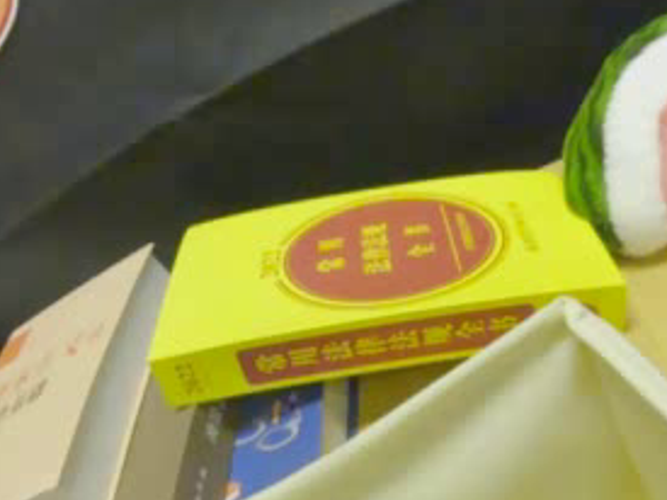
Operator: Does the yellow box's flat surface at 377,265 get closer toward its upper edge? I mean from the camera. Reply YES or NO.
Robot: NO
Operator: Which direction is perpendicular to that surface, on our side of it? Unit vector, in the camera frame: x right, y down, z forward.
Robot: x=-0.21, y=-0.82, z=-0.53
